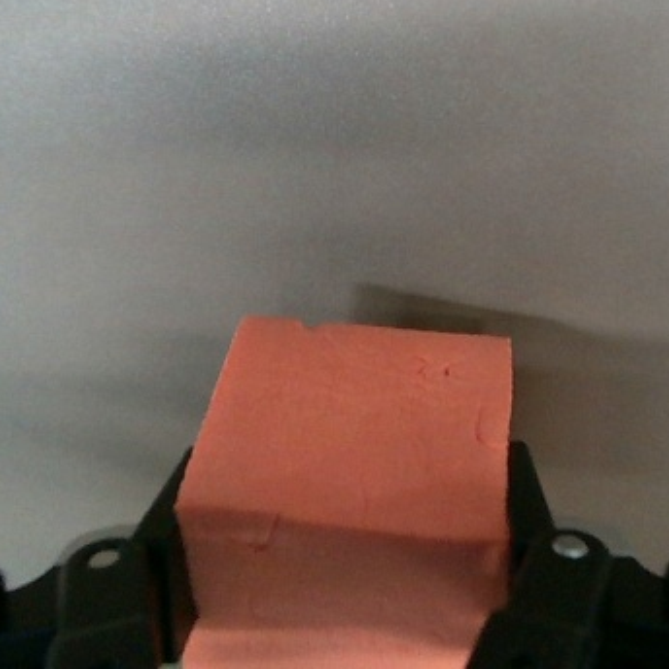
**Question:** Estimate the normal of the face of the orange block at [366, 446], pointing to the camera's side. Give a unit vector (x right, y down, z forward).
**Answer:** (-0.04, -0.64, -0.77)

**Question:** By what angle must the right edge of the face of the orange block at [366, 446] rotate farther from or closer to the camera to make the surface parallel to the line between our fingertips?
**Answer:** turn it 2 deg closer to the camera

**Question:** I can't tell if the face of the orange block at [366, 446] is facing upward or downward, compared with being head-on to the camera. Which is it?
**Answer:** upward

